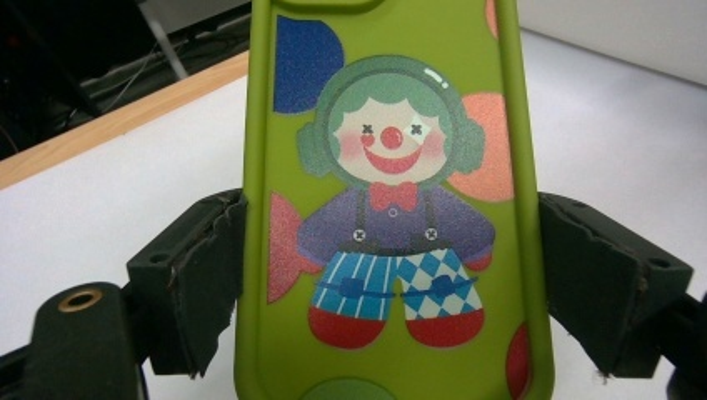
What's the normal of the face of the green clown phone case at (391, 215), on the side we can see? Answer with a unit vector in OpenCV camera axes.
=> x=0.01, y=-0.17, z=-0.99
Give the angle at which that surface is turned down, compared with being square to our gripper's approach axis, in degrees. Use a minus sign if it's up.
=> -27
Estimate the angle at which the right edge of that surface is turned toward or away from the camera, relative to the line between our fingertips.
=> 0 deg.
